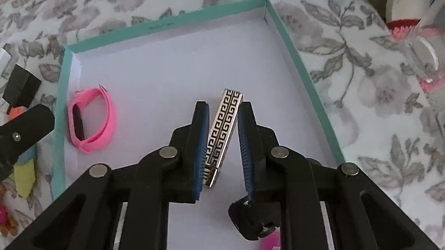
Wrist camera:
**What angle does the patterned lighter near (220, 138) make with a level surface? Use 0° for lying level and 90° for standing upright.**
1 degree

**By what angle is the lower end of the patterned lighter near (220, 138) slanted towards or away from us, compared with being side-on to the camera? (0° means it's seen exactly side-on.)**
14 degrees towards us

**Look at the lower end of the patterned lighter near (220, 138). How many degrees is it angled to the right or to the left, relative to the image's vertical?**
16 degrees to the left

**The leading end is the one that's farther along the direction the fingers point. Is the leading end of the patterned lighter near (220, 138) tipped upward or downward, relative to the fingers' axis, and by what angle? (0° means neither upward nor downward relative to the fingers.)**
38 degrees upward

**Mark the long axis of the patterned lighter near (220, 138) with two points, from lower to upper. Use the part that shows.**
(206, 186) and (233, 90)

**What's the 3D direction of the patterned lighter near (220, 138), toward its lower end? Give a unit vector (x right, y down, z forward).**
[-0.26, 0.92, -0.30]

